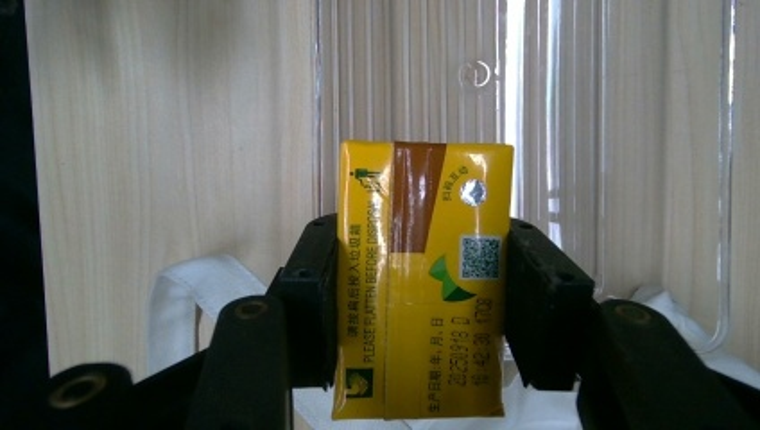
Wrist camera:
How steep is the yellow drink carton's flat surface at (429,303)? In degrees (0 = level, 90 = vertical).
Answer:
3°.
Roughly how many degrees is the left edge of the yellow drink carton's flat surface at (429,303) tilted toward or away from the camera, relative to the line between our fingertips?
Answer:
Toward the camera by 3°.
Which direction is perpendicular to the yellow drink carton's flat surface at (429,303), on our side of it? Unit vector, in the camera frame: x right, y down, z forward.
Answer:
[0.06, 0.00, -1.00]
